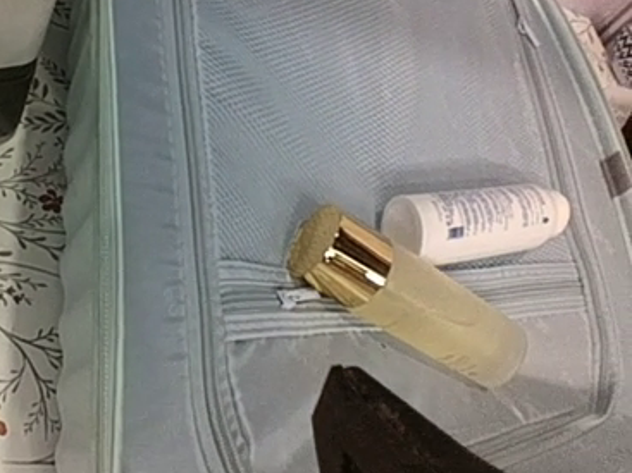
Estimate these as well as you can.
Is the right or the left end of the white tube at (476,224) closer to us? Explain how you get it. Ends: right (571,215); left (381,230)
Axis, left to right (right, down, forward): x=0.89, y=-0.02, z=0.46
Result: the left end
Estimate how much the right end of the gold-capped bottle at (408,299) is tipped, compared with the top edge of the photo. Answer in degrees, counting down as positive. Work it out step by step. Ends: right (517,370); left (298,229)
Result: 33
